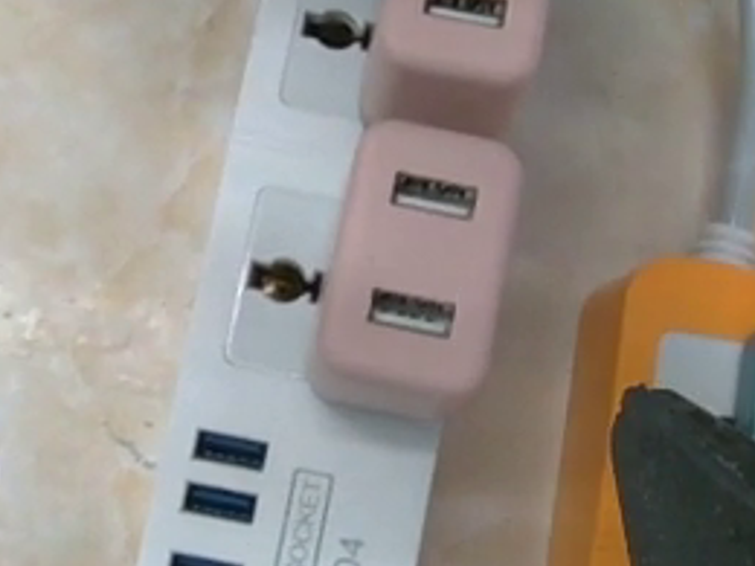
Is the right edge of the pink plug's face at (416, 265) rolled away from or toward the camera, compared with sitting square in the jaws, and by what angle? 0 degrees.
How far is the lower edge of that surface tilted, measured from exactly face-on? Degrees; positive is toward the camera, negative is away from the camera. 10
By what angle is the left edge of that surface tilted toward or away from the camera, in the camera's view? Toward by 4 degrees.
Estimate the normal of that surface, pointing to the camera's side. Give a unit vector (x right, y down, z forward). [0.04, -0.16, -0.99]
